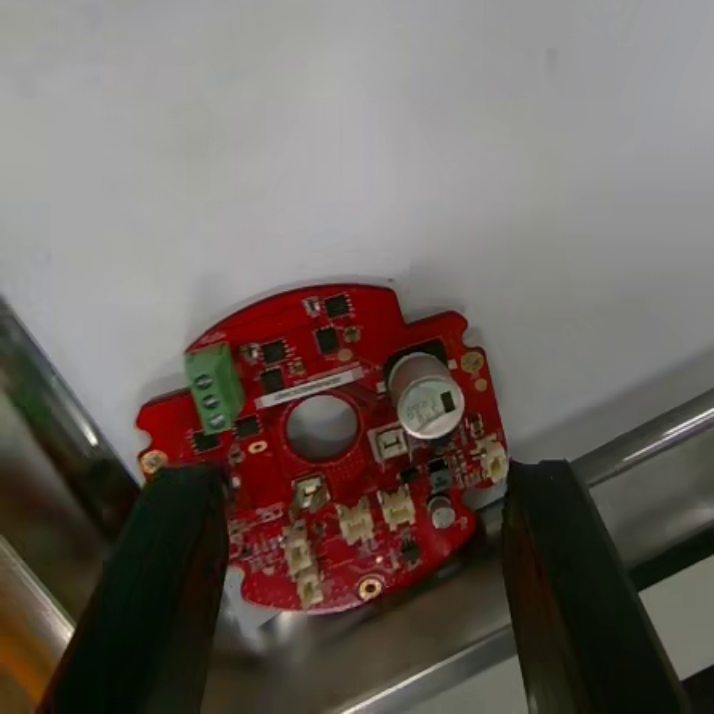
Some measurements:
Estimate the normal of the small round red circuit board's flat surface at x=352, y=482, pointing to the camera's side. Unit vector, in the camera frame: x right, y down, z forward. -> [0.10, 0.38, -0.92]
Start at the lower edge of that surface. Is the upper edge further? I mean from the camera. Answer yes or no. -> no
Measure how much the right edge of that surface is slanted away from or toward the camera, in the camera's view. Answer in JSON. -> {"direction": "away", "degrees": 6}
